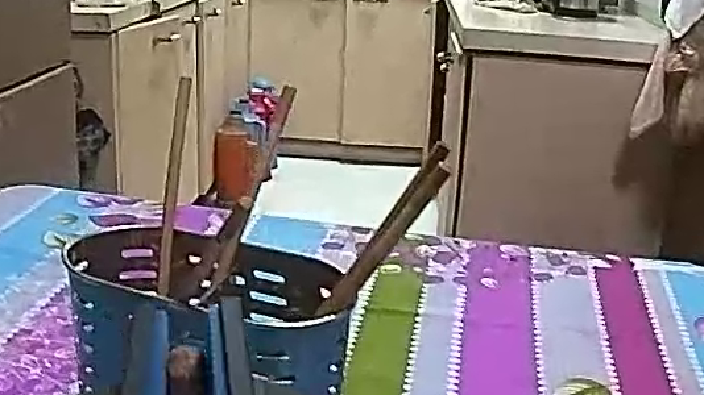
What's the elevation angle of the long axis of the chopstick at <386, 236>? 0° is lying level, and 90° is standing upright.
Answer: 60 deg
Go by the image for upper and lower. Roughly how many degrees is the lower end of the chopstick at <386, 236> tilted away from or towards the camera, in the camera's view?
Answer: Away by 19 deg
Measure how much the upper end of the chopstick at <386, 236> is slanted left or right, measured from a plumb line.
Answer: Right by 30 deg
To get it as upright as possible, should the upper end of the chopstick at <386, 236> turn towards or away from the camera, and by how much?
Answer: Turn it towards the camera by 1 deg
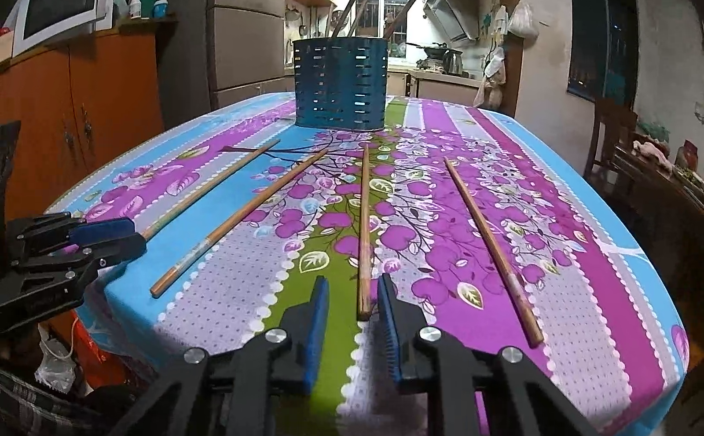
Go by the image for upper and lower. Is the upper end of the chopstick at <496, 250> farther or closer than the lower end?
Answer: Farther
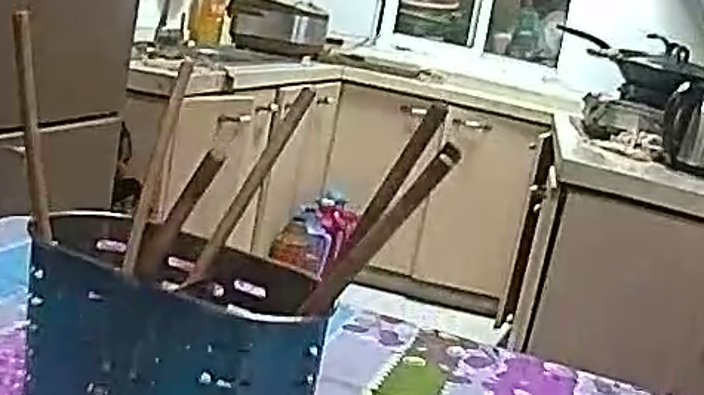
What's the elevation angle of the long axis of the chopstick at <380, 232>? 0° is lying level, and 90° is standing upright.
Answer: 59 deg
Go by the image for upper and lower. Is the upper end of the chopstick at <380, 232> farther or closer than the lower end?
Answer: Closer
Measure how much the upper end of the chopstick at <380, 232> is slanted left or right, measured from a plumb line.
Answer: Right by 31 deg
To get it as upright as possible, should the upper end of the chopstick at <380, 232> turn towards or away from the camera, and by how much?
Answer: Turn it away from the camera by 3 deg
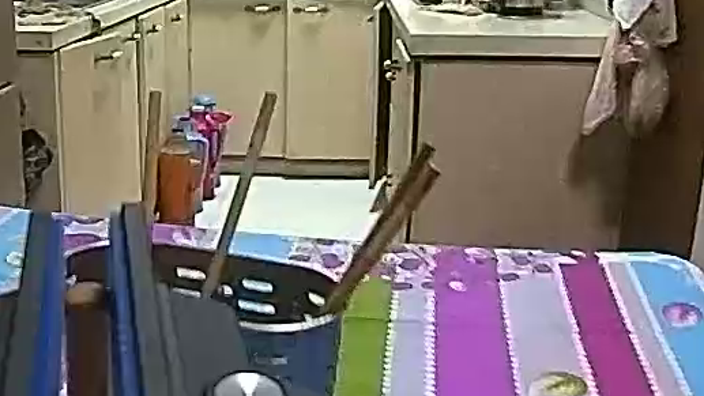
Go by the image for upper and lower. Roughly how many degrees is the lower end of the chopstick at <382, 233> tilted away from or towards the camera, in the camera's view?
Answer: Away by 12 deg
